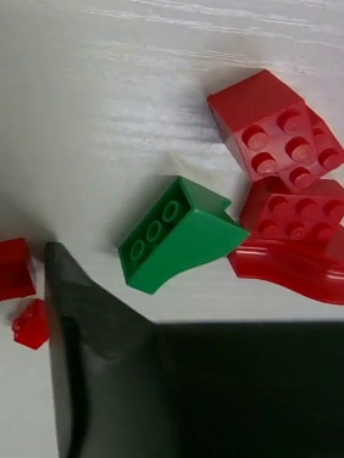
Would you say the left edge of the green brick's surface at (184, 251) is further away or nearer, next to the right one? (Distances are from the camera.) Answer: nearer
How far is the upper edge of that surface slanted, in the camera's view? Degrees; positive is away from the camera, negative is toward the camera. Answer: -39
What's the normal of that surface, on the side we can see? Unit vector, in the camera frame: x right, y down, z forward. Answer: (0.21, 0.58, -0.79)
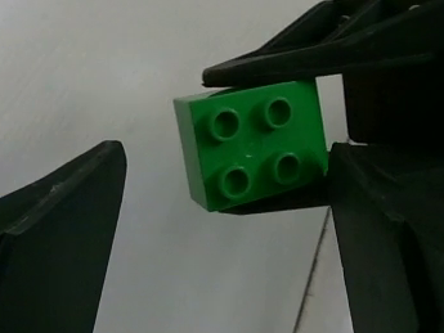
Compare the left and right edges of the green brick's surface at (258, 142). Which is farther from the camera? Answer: the right edge
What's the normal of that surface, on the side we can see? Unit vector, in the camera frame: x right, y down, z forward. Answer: (0.39, 0.11, -0.92)
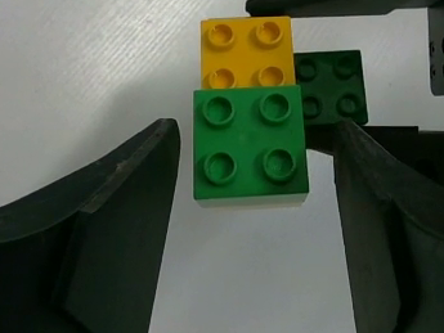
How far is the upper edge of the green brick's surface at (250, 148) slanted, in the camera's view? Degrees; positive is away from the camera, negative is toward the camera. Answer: 9
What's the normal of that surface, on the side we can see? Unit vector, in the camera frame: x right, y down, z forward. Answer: (-0.03, -0.13, -0.99)
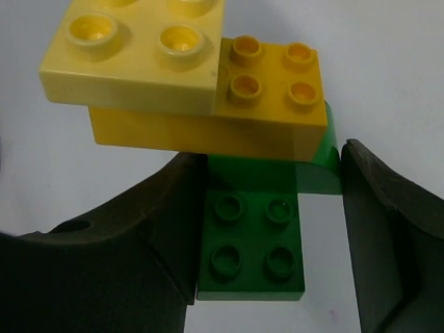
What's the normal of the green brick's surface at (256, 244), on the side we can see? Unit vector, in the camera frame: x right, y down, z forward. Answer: (0.03, -0.44, -0.90)
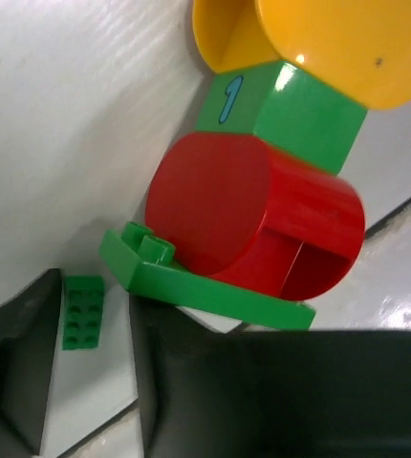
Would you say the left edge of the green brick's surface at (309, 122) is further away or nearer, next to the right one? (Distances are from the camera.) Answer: nearer
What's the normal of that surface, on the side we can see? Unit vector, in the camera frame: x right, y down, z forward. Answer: (0.45, 0.25, -0.86)
